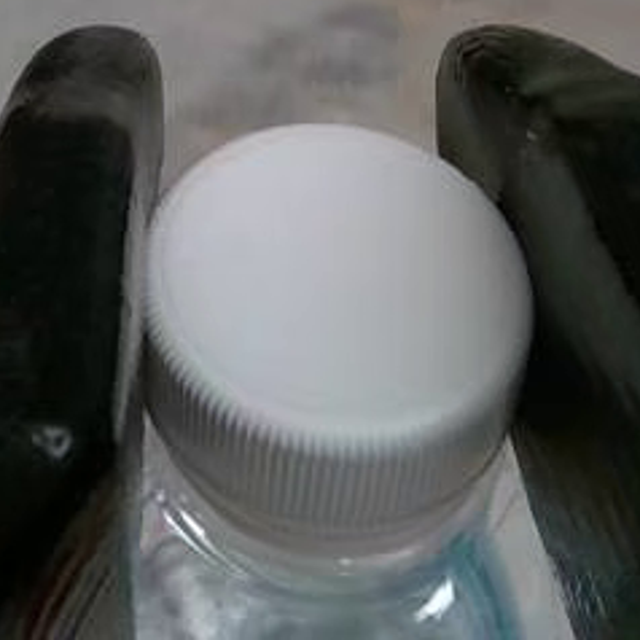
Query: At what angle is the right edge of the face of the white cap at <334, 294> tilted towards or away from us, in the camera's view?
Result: 7 degrees away.
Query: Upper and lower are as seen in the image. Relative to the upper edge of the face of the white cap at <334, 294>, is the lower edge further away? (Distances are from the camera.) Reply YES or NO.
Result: NO
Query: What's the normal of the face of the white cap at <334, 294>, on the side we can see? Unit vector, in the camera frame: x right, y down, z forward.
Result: [0.09, -0.52, -0.85]
